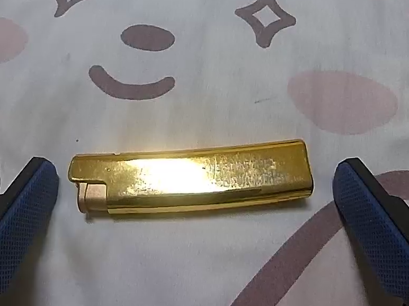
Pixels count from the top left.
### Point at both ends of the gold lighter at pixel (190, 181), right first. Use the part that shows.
(310, 167) and (69, 185)

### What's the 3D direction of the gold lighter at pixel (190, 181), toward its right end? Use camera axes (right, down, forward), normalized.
(1.00, -0.09, 0.02)

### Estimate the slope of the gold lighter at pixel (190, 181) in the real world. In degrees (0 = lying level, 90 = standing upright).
0°

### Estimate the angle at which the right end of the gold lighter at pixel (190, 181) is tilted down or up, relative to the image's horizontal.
4° up

